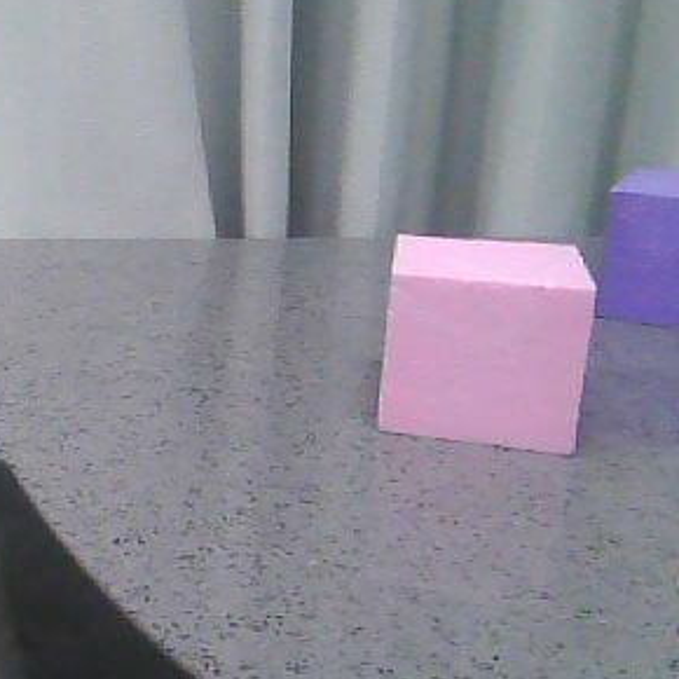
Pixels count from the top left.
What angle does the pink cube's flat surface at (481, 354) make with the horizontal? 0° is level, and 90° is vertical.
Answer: 90°
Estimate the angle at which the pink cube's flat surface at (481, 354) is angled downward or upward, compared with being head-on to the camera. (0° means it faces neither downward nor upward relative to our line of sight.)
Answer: Down by 19°
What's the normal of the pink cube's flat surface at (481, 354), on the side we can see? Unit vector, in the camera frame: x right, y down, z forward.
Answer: (-0.09, 0.32, -0.94)
